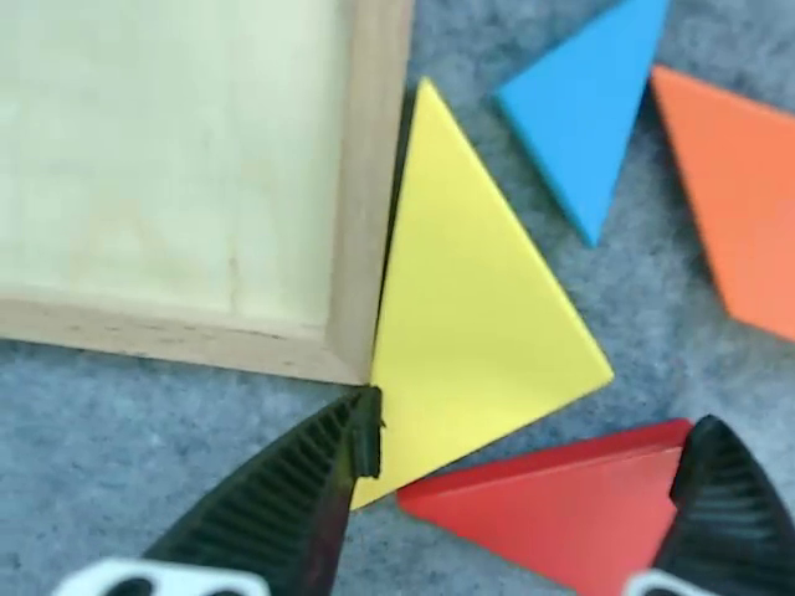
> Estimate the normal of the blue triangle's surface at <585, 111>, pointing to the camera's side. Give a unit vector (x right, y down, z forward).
[-0.06, 0.38, -0.92]
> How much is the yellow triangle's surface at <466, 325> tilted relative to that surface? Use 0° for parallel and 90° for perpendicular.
8°.
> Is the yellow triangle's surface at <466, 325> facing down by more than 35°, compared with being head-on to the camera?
Nope.
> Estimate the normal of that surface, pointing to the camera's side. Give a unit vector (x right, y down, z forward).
[-0.21, 0.37, -0.91]
